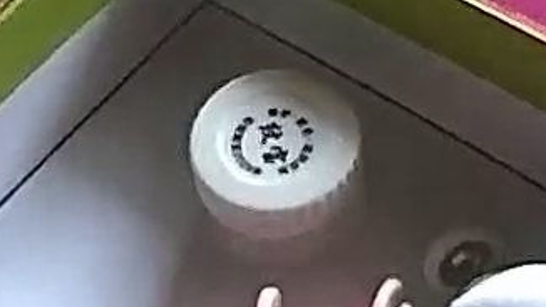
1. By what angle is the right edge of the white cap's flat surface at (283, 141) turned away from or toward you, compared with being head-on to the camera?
toward by 6 degrees
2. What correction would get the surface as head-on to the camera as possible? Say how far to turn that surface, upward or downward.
turn it down by 33 degrees
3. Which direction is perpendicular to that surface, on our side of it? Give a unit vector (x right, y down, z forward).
x=-0.10, y=-0.54, z=-0.84
